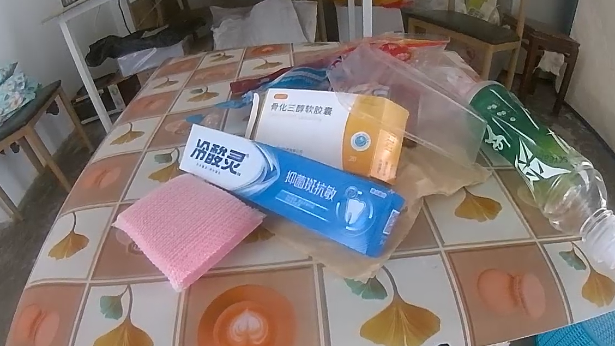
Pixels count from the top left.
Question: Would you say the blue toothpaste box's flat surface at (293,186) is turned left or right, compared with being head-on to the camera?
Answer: Left.

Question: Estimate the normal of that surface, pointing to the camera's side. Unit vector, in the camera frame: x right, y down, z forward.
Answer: [-0.47, -0.20, -0.86]

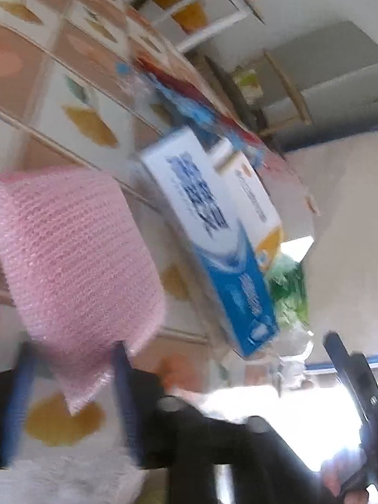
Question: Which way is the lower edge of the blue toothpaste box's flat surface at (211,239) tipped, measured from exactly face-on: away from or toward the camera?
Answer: Away from the camera.

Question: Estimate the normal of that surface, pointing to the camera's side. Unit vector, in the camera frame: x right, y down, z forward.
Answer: [0.39, 0.17, -0.91]

